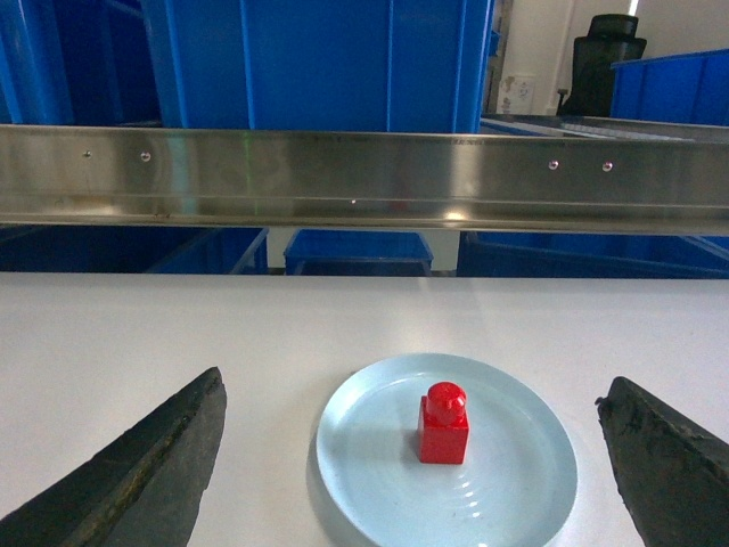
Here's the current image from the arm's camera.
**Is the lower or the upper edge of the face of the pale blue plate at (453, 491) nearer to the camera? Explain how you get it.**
Normal (right, down, forward): (0.00, -0.87, -0.49)
Result: The lower edge.

